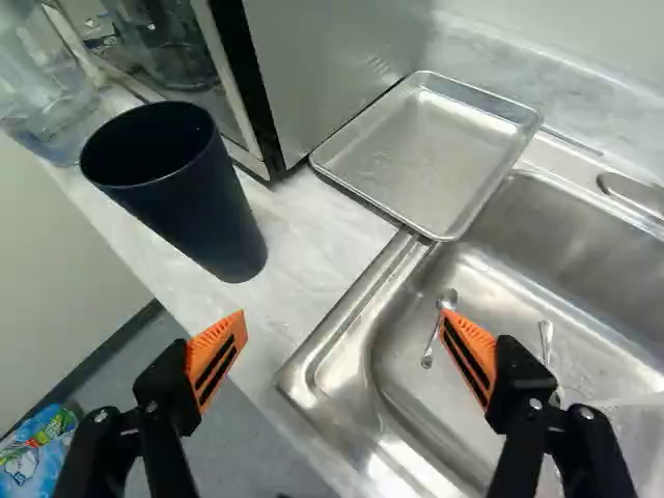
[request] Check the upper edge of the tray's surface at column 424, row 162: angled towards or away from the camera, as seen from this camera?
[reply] away
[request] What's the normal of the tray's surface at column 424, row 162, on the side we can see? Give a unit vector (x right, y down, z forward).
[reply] (-0.05, -0.52, -0.85)
